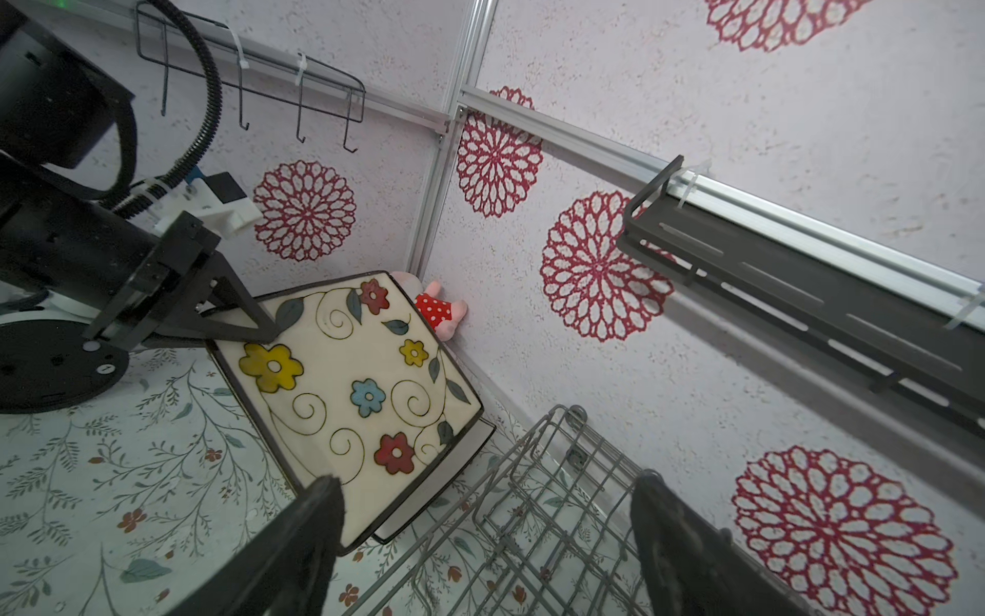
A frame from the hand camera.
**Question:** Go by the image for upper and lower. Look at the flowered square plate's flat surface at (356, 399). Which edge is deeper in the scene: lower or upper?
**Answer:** Upper.

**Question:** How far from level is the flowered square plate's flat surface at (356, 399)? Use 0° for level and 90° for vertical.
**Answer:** 21 degrees.

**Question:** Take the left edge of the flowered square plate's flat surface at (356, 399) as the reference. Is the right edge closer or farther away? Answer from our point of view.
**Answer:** Farther away.

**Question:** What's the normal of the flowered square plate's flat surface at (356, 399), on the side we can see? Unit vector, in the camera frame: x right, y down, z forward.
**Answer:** x=0.59, y=-0.60, z=-0.54

